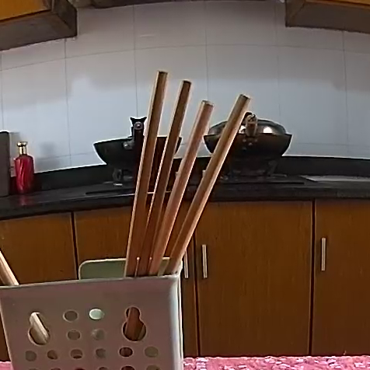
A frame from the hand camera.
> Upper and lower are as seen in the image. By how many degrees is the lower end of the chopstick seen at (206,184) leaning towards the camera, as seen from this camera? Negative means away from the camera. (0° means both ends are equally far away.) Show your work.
Ends: lower (167,275); upper (246,95)
Axis, upper to lower (right, down, forward): [-0.37, 0.92, 0.14]
Result: -7
